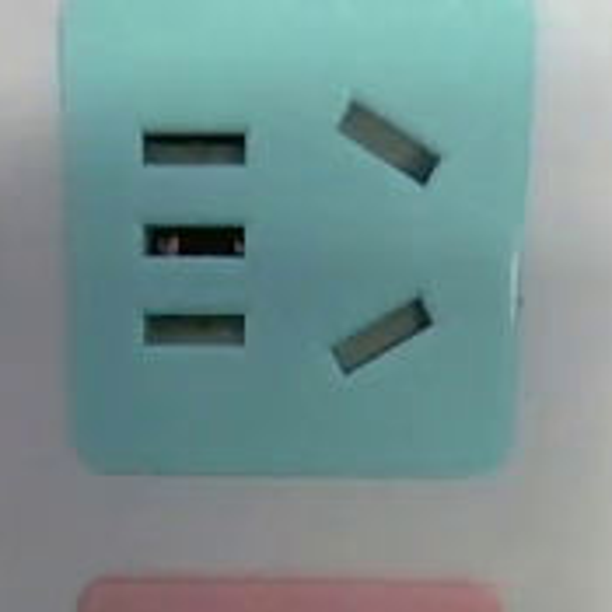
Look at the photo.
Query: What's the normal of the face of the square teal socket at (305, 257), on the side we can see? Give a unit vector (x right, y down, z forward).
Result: (0.04, -0.08, -1.00)
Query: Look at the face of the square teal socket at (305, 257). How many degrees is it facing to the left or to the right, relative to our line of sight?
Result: to the right by 3 deg
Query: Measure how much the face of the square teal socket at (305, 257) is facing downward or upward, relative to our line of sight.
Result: upward by 7 deg
